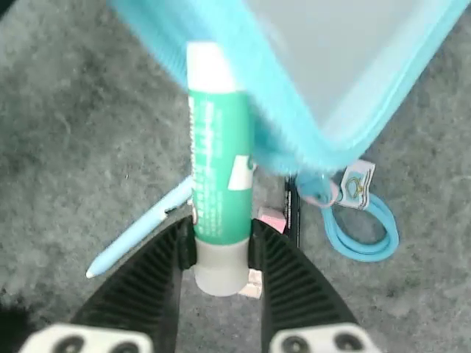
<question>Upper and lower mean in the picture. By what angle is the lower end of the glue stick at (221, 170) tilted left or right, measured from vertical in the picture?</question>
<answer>Right by 2°</answer>
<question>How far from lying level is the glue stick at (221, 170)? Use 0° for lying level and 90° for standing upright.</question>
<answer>9°</answer>
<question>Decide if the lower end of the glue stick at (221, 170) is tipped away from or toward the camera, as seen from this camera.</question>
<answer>Away from the camera</answer>
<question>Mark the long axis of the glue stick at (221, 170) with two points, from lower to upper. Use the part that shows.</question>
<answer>(226, 295) and (215, 41)</answer>
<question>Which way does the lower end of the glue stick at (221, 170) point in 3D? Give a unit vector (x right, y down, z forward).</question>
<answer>[0.02, 0.90, 0.44]</answer>
